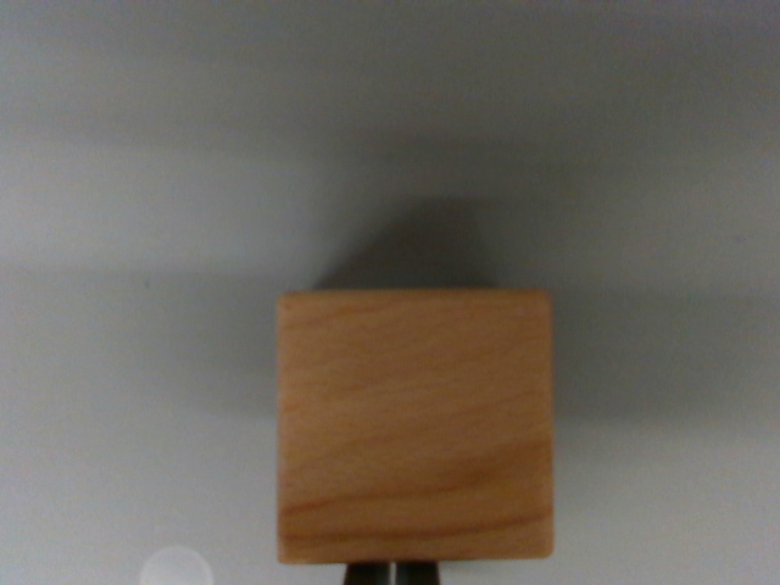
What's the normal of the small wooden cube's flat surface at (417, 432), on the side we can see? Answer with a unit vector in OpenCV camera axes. x=-0.02, y=-0.02, z=-1.00
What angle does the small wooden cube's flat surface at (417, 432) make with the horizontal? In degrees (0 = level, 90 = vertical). 4 degrees
